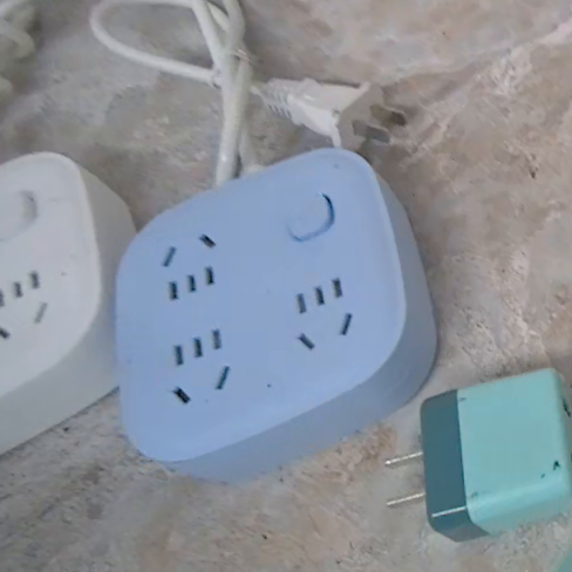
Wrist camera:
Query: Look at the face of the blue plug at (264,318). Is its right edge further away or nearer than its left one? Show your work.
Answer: Normal (right, down, forward): [-0.50, -0.43, -0.75]
Result: Nearer.
